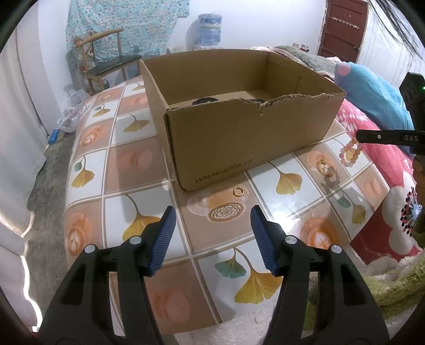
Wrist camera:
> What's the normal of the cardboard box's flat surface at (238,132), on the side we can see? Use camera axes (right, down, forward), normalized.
(0.42, 0.75, -0.51)
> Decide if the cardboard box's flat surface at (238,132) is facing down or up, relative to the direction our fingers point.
Down.
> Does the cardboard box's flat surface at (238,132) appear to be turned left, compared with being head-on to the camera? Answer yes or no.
No.
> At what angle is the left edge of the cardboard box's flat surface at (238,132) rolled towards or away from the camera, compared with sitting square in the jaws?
Towards the camera by 25°.
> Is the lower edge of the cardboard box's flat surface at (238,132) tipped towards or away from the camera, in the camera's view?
Away from the camera.
